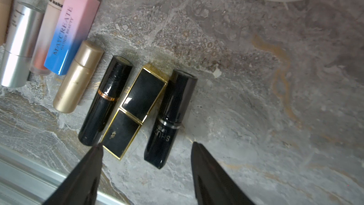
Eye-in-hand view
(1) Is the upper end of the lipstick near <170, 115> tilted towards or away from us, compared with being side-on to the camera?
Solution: Towards
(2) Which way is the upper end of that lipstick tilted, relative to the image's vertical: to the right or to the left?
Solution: Right
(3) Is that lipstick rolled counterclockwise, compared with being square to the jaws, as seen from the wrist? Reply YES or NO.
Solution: NO
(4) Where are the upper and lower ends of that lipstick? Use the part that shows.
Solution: <185, 72> and <152, 164>
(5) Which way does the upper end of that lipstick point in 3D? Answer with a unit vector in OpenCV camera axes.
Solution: [0.37, -0.89, -0.26]
